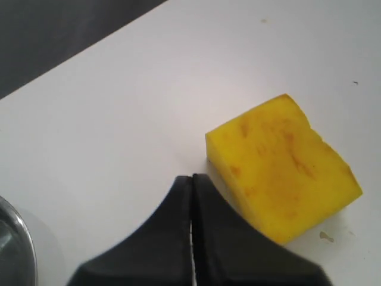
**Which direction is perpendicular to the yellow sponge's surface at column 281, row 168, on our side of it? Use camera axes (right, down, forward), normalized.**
x=-0.07, y=-0.40, z=-0.91

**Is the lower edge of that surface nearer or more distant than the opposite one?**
nearer

